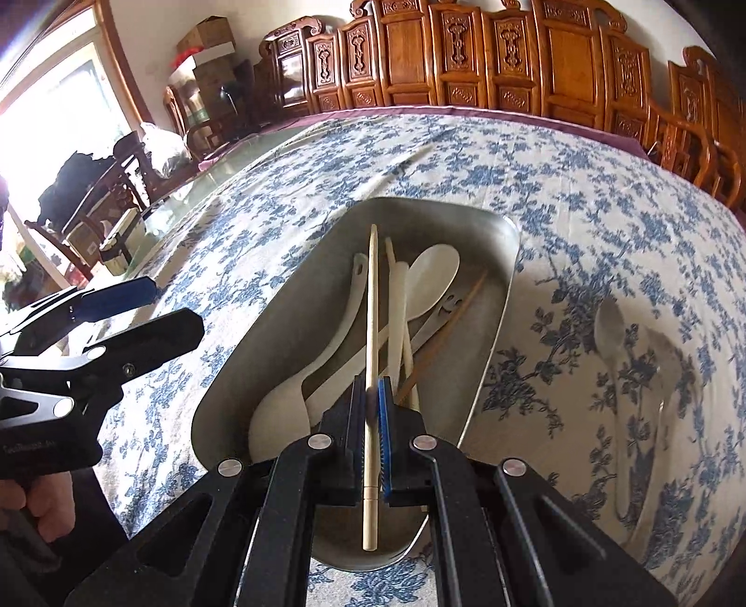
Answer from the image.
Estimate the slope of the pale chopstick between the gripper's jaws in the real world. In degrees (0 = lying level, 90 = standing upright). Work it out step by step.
Ends: upper [373, 224]; lower [371, 550]
Axis, lower to upper (right, down, forward): [0.00, -0.78, 0.62]
Up: [-0.20, -0.63, -0.75]
Result: 1°
